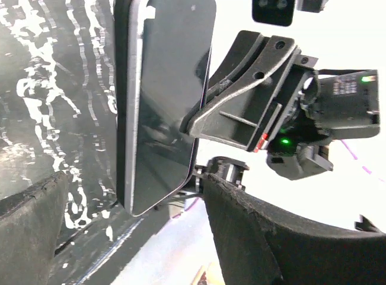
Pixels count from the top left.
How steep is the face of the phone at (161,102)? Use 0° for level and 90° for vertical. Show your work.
Normal (right, down, forward): [0.78, 0.38, -0.50]
Up: [0.91, 0.05, -0.41]
Result: 21 degrees
